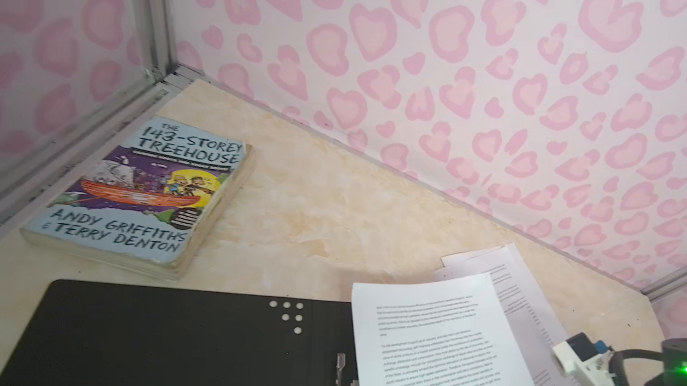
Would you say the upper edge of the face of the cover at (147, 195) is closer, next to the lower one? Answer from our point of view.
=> no
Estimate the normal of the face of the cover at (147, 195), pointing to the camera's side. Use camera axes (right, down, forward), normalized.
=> x=0.17, y=-0.70, z=-0.70
